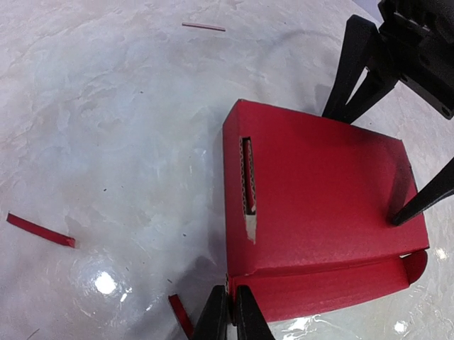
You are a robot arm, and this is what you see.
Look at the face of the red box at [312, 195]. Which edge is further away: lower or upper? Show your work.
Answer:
Normal (right, down, forward): x=0.26, y=-0.39, z=-0.88
Result: Upper.
